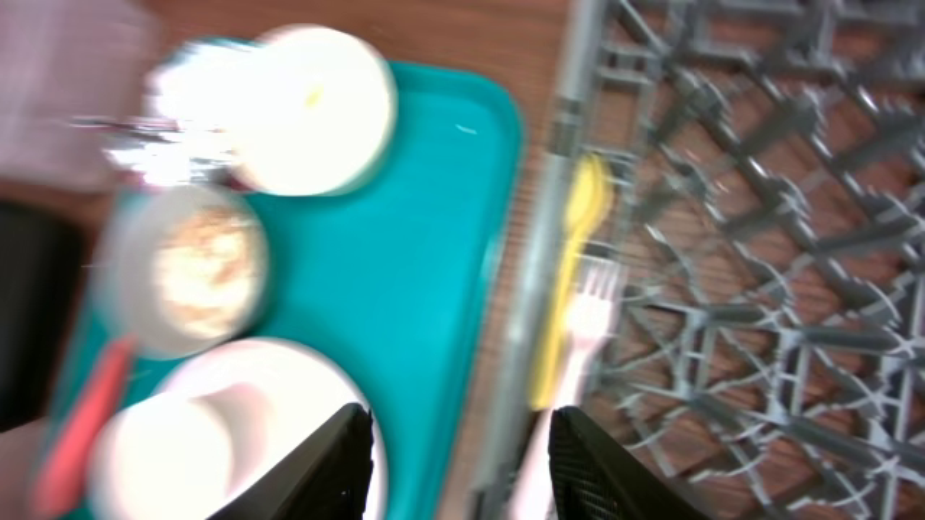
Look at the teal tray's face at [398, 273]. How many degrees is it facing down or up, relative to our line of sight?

5° up

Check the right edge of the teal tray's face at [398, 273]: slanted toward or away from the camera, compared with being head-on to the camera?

toward the camera

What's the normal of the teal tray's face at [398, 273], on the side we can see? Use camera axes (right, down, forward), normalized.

x=-0.18, y=-0.12, z=-0.98

